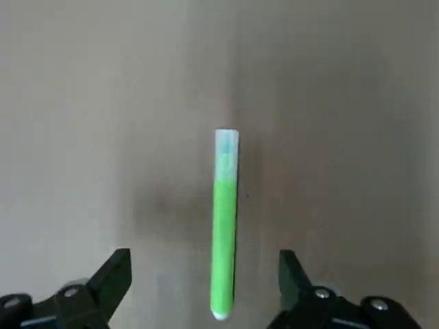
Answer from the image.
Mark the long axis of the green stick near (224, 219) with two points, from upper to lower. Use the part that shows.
(228, 129) and (219, 319)
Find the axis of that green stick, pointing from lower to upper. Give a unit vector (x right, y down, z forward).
(0.04, -1.00, -0.09)
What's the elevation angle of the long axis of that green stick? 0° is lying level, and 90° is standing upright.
0 deg.
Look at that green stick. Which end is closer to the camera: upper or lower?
Upper.
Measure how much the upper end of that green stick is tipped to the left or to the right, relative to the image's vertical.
3 deg right.
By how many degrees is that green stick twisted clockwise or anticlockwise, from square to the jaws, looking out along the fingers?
3 deg clockwise.
